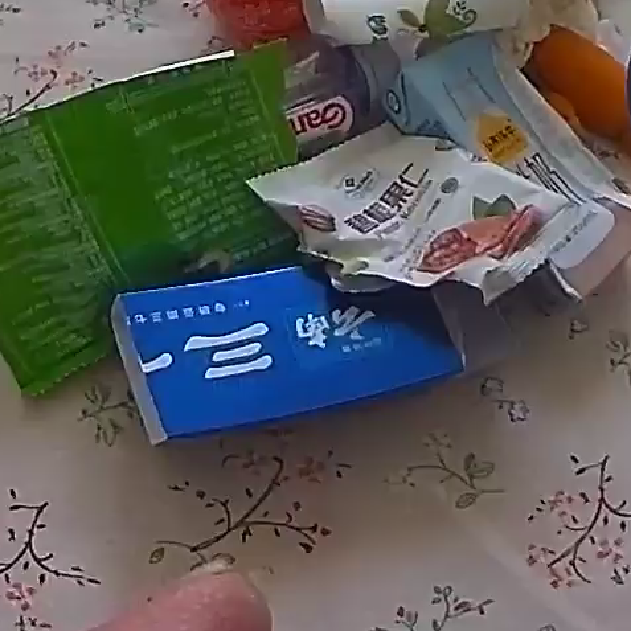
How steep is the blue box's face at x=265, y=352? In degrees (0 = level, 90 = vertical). 7°
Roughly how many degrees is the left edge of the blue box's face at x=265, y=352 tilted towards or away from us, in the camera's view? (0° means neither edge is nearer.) 7° towards us
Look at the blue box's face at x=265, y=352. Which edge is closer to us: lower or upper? the lower edge
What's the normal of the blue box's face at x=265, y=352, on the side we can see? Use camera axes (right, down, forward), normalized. x=0.15, y=-0.39, z=-0.91
